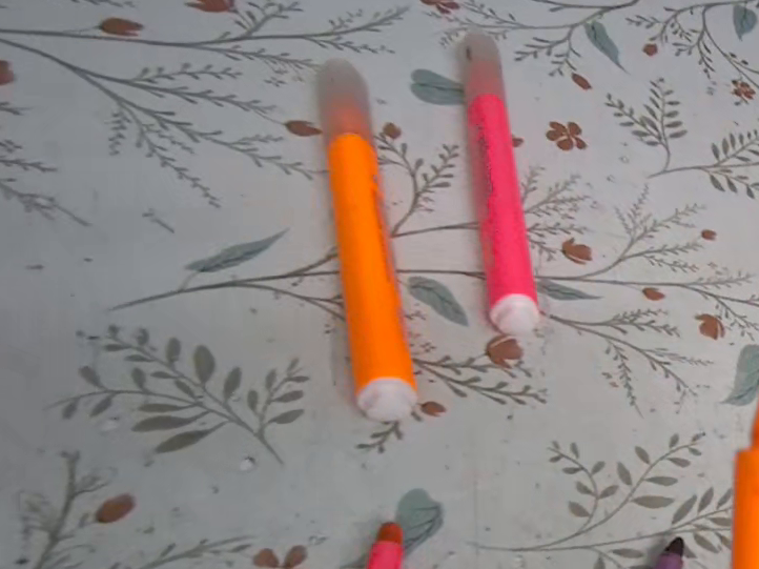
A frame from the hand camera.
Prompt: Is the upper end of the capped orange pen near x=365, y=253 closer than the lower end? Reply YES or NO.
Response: NO

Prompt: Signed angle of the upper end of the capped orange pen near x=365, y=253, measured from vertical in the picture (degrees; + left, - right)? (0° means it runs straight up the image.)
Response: 8

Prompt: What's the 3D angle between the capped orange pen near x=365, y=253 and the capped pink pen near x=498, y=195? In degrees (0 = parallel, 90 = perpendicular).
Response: 5 degrees

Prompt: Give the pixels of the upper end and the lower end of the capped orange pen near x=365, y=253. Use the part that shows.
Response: x=336, y=61 and x=390, y=421

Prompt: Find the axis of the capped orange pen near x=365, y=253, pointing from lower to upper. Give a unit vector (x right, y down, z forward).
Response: x=-0.07, y=-0.73, z=0.68

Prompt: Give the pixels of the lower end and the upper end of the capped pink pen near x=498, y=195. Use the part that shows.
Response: x=515, y=336 and x=479, y=35

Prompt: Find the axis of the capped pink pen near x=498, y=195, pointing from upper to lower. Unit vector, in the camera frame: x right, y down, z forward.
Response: x=-0.02, y=0.75, z=-0.67

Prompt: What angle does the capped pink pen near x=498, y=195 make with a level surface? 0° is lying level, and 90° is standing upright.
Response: 0 degrees

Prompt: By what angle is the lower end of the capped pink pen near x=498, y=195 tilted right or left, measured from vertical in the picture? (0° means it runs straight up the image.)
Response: right by 7 degrees

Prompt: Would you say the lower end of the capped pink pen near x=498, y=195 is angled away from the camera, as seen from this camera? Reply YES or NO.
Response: NO

